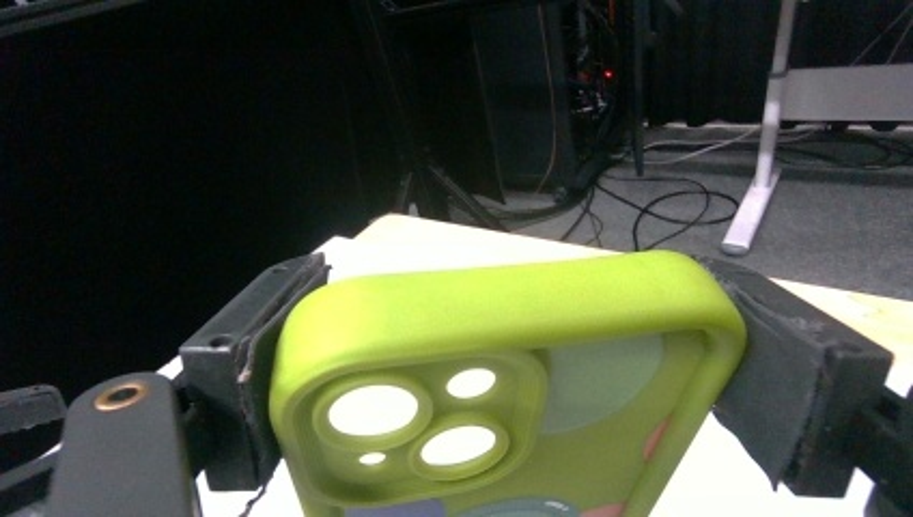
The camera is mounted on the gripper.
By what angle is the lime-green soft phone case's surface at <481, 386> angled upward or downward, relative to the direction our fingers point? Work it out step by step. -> Normal (right, down, forward): (0.16, 0.56, -0.82)
Fingers: (-0.01, -0.31, 0.95)
Result: 16 degrees downward
